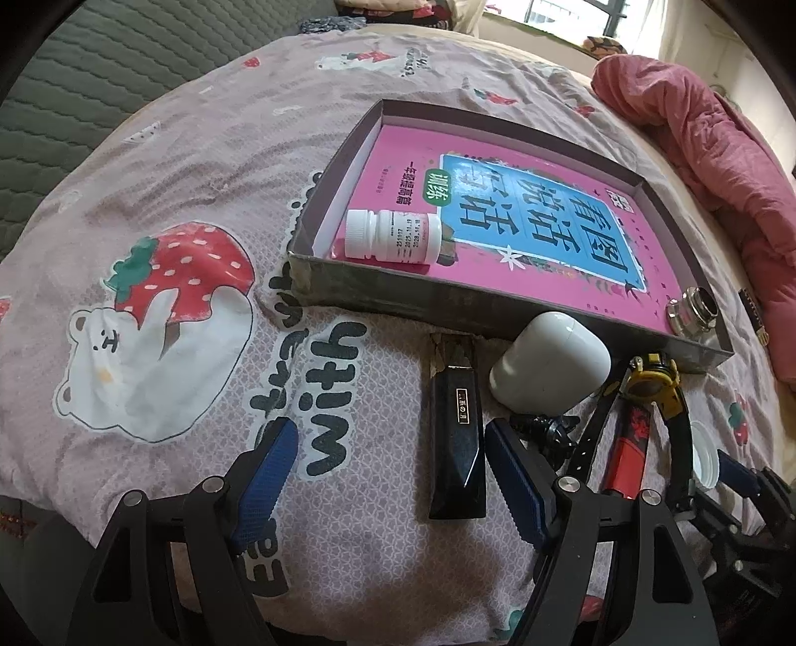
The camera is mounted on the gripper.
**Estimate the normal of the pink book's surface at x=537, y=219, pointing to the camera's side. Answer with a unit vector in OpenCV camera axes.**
[0.08, -0.51, -0.86]

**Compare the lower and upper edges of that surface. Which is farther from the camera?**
the upper edge

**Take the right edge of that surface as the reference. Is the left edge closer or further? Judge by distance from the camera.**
closer

